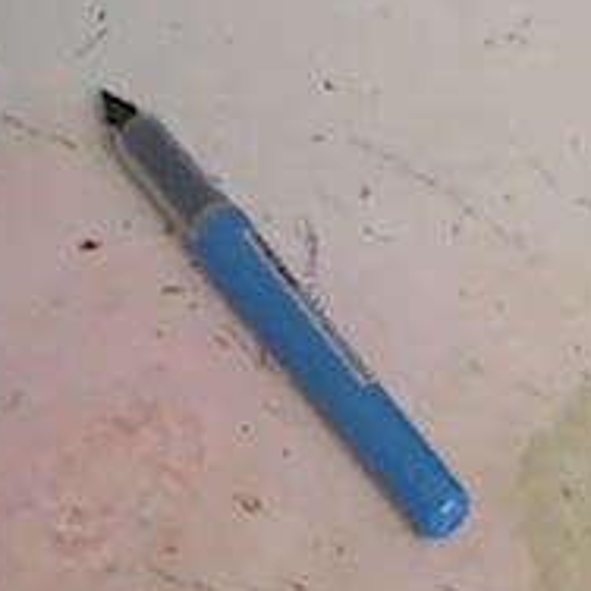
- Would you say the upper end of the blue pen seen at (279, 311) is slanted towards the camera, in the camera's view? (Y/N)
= N
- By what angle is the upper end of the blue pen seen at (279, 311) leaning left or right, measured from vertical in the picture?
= Left by 39 degrees
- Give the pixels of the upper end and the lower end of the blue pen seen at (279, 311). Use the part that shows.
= (103, 94) and (456, 530)
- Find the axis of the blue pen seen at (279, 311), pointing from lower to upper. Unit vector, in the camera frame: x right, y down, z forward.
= x=-0.60, y=-0.67, z=0.44
